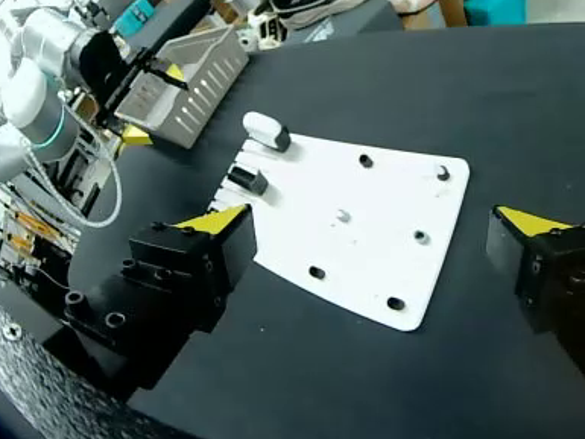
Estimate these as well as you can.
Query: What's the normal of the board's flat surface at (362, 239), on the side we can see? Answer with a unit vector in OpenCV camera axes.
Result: [-0.57, -0.35, -0.75]
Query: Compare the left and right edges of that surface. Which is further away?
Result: Left
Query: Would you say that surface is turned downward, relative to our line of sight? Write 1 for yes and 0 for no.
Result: 0
